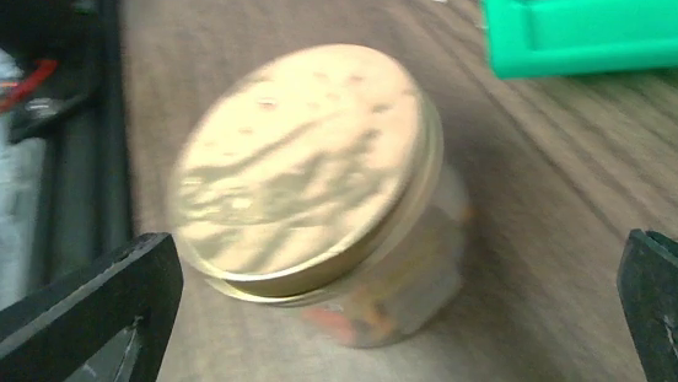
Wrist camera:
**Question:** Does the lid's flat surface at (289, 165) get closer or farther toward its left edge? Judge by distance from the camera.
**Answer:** Farther

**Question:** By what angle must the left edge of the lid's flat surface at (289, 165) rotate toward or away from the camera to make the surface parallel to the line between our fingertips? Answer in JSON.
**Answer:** {"turn": "toward", "degrees": 21}

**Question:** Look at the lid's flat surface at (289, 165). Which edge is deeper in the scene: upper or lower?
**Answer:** Upper

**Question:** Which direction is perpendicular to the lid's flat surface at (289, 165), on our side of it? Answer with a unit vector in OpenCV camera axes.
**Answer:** x=-0.44, y=-0.45, z=-0.78

